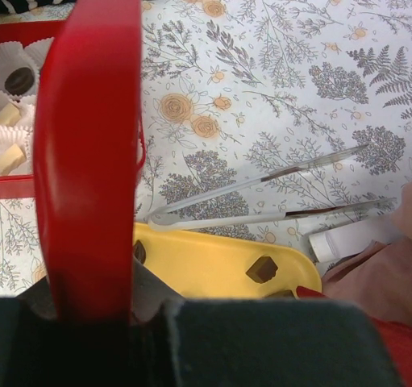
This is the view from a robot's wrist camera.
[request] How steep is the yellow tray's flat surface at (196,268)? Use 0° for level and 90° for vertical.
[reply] 1 degree.
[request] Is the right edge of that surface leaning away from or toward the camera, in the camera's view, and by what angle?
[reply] 12 degrees away from the camera.
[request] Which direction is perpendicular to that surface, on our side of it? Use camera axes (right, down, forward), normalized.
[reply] x=0.23, y=-0.30, z=-0.93
